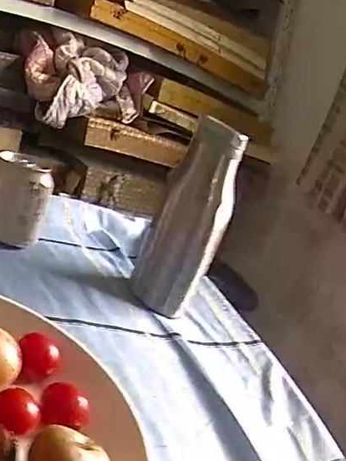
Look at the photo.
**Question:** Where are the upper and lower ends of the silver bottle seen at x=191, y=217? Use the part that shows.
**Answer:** x=224, y=123 and x=151, y=309

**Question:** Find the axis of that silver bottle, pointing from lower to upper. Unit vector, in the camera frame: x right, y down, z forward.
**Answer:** (0.42, -0.89, -0.18)

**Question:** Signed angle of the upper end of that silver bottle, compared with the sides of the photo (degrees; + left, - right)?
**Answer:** -21

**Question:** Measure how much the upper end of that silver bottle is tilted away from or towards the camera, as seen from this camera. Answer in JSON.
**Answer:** {"direction": "towards", "degrees": 8}

